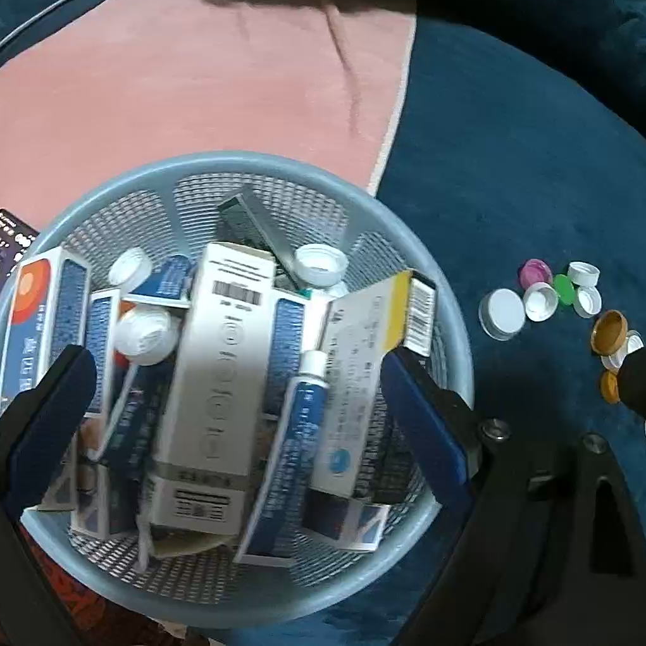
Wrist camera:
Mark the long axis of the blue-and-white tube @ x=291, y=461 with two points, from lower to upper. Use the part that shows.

x=261, y=568 and x=315, y=350

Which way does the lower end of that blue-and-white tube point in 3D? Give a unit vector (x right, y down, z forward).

[-0.15, 0.92, -0.37]

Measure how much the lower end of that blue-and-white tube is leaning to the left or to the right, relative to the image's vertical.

To the left by 14°.

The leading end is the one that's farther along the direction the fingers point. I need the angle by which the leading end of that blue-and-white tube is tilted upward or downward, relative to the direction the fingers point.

Upward by 43°.

